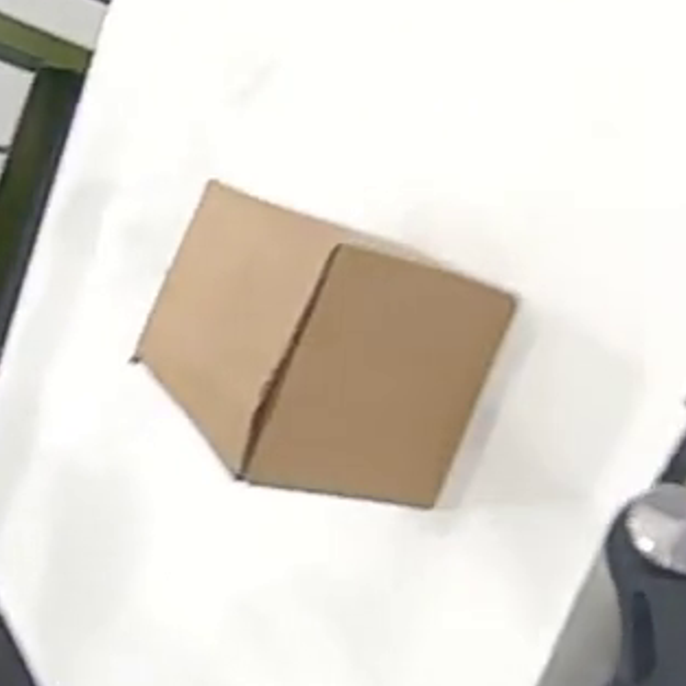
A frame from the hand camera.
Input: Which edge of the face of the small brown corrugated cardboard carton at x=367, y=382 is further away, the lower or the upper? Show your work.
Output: Normal (right, down, forward): (0.52, 0.35, -0.78)
Result: lower
